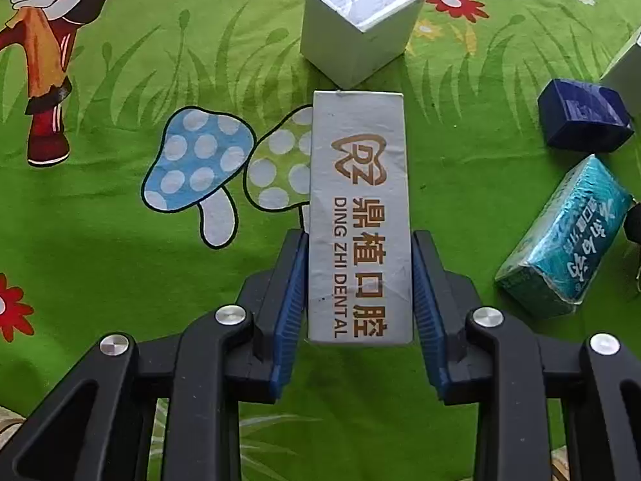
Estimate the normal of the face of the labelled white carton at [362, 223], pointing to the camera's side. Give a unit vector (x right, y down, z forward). x=-0.02, y=-0.12, z=-0.99
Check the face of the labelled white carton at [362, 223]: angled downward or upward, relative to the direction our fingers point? up
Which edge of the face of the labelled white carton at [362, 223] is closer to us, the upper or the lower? lower
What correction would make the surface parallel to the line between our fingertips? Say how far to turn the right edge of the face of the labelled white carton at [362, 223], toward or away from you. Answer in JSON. {"turn": "toward", "degrees": 3}
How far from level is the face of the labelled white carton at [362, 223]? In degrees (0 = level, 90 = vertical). 8 degrees
